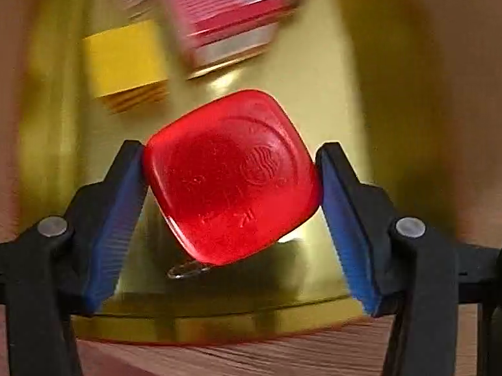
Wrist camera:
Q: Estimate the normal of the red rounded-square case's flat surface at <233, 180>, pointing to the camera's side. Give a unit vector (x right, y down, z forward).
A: x=0.07, y=0.02, z=-1.00
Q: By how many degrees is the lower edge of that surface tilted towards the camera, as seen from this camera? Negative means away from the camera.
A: 0
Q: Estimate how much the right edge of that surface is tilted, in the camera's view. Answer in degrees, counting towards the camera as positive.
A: -1
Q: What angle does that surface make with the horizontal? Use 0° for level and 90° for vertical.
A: 4 degrees
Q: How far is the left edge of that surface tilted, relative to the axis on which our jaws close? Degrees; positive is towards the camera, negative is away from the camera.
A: 0
